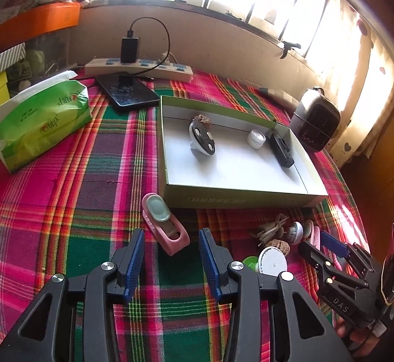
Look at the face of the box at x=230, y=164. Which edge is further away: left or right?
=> Right
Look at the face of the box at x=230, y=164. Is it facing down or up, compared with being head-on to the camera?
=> Up
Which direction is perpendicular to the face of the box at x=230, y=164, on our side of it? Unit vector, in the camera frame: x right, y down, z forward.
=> x=0.31, y=-0.56, z=-0.76
